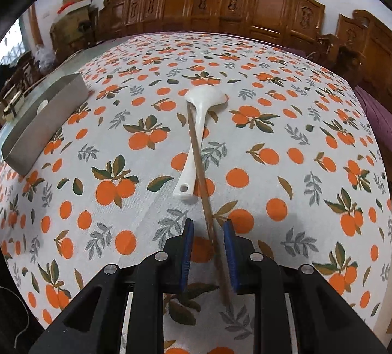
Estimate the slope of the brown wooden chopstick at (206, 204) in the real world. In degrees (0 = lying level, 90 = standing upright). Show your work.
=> Ends: upper (187, 101); lower (227, 305)
Axis, lower to upper (right, down, forward): [-0.15, -0.87, 0.48]
Up: [-0.05, -0.49, -0.87]
Result: 1 degree
